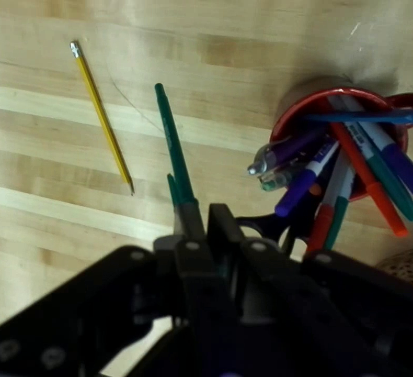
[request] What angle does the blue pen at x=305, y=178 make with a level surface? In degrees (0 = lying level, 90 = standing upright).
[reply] 54 deg
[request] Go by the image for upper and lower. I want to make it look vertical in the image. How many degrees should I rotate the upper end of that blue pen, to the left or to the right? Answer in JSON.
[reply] {"turn": "left", "degrees": 37}
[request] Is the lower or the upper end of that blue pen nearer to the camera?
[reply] lower
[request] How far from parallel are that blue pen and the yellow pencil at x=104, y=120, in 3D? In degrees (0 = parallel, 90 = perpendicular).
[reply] 78 deg
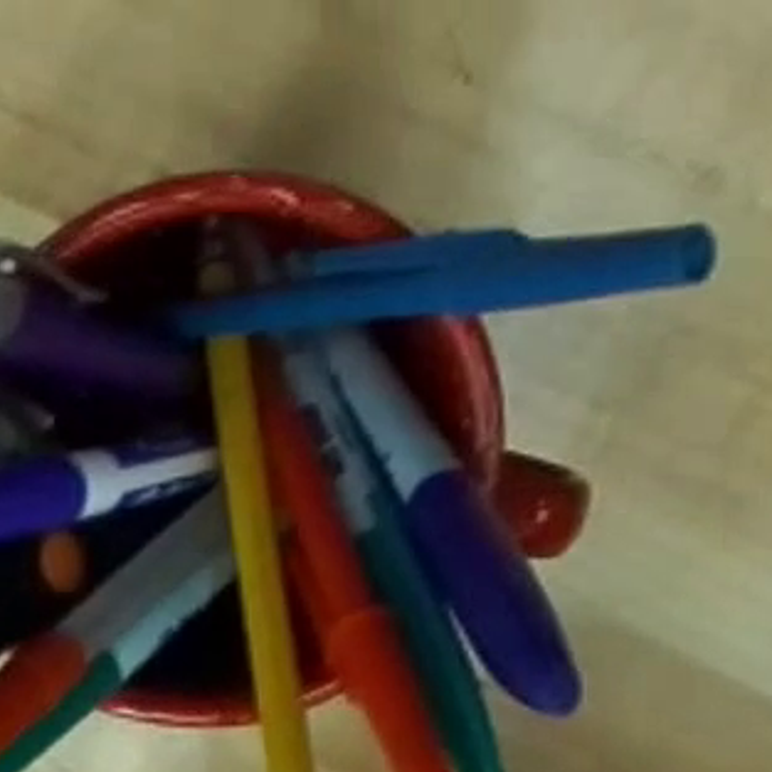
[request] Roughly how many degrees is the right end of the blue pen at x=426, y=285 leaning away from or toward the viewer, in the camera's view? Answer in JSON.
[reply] {"direction": "away", "degrees": 3}
